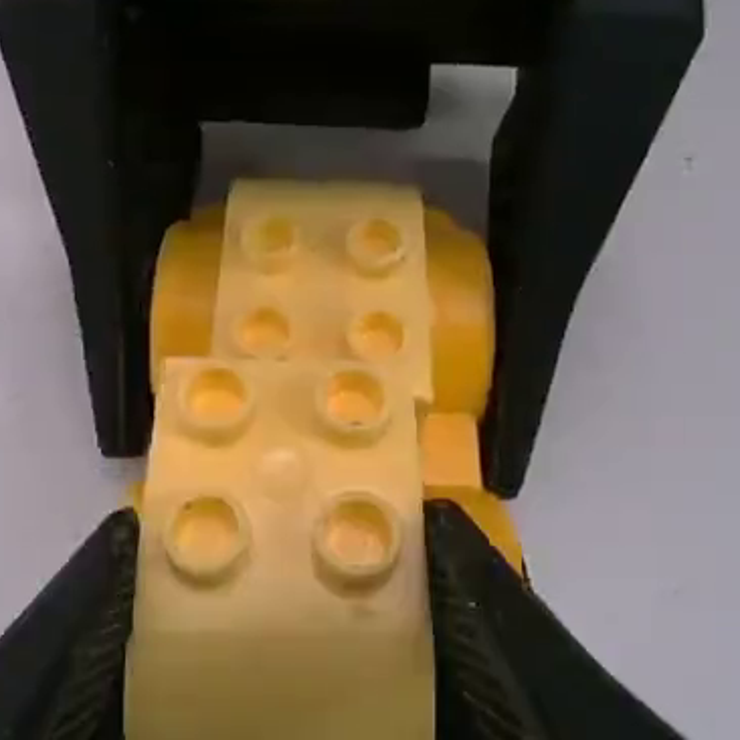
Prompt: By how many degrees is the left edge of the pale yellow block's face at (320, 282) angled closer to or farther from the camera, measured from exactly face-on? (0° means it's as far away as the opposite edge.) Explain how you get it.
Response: Normal (right, down, forward): [0.05, -0.46, -0.88]
Result: 0 deg

